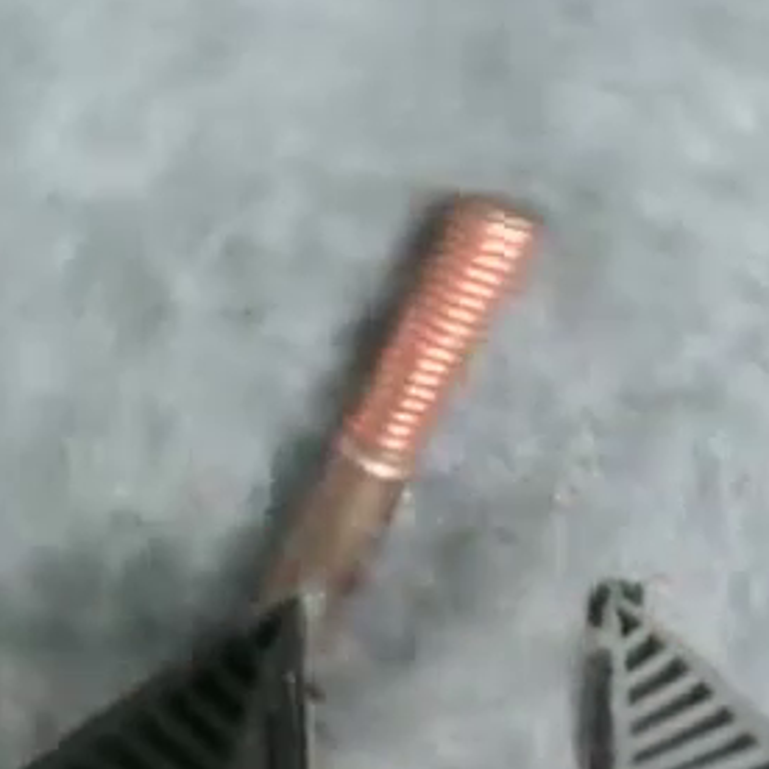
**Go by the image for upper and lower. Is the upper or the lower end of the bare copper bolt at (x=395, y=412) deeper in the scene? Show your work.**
Ends: upper (x=499, y=200); lower (x=292, y=622)
Axis, lower to upper (right, down, forward): (0.42, -0.86, -0.29)
Result: Lower

